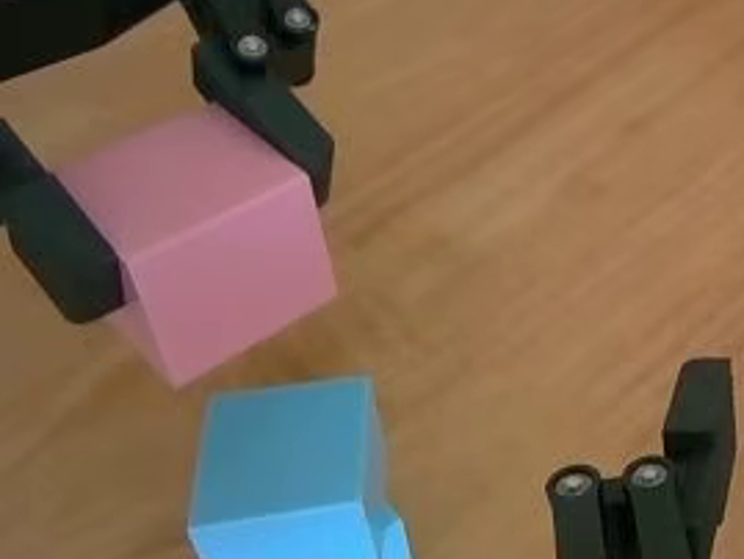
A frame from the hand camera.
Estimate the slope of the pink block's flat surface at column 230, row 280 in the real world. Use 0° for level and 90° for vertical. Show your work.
Normal (right, down, forward): [0.56, 0.48, -0.67]
Up: [-0.14, -0.63, -0.76]
Result: 83 degrees
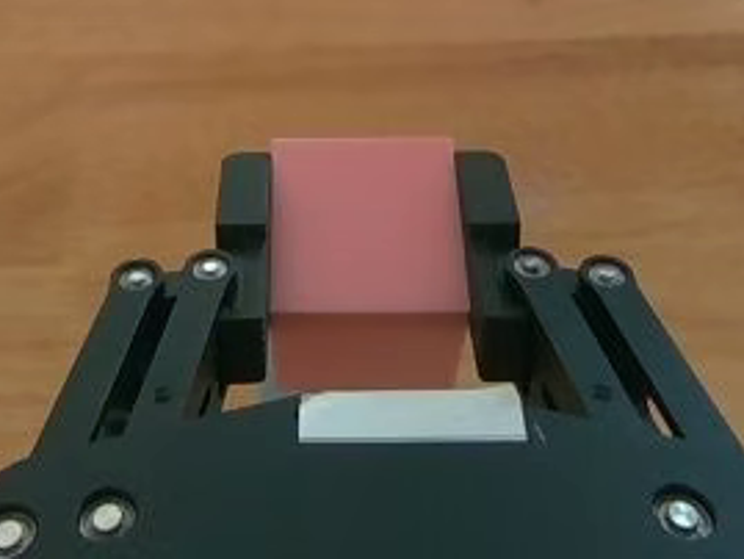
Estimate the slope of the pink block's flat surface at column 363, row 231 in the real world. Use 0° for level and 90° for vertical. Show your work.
Normal (right, down, forward): [0.02, -0.45, -0.89]
Up: [0.07, -0.50, -0.86]
Result: 5 degrees
